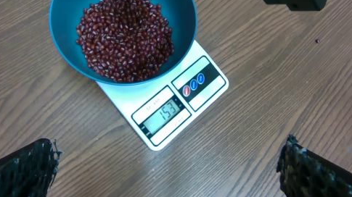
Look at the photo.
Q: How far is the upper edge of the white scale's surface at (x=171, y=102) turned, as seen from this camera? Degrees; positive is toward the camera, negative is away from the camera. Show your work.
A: Normal (right, down, forward): [0.23, -0.07, -0.97]
Result: -3
